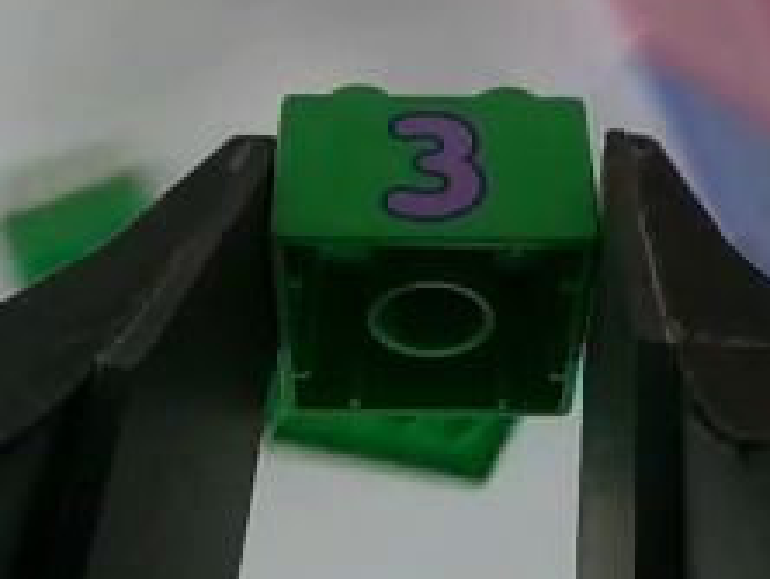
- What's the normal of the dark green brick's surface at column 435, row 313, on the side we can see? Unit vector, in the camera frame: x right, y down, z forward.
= (0.00, 0.75, -0.66)
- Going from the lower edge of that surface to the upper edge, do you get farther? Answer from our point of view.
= no
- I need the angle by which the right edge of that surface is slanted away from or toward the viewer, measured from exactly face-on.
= away from the viewer by 2°
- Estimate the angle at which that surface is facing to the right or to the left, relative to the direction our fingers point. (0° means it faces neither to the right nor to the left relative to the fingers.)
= to the right by 2°
